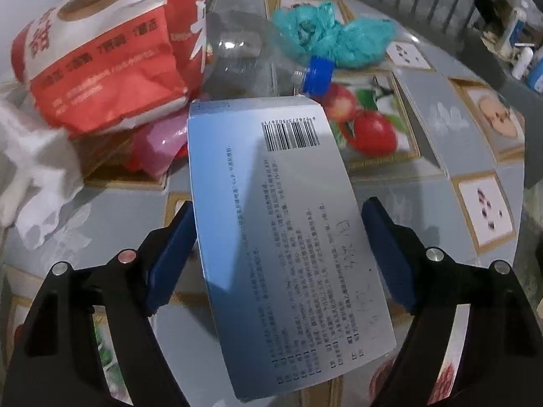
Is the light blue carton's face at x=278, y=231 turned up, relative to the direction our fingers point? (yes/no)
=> Yes
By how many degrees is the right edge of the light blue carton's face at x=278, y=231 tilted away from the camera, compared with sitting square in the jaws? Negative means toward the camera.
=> 14
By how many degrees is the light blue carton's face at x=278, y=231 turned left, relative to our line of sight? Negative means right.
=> -14
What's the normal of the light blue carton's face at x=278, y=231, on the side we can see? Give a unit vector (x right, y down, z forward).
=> (0.22, -0.18, -0.96)
